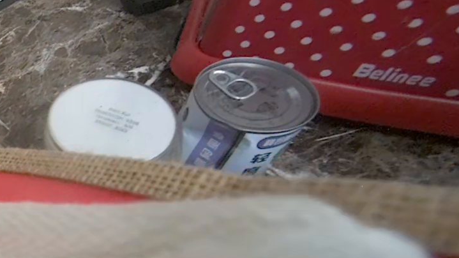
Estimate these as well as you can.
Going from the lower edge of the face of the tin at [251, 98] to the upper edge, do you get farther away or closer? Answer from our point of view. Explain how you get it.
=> Normal (right, down, forward): [0.31, -0.65, -0.69]
Result: farther away
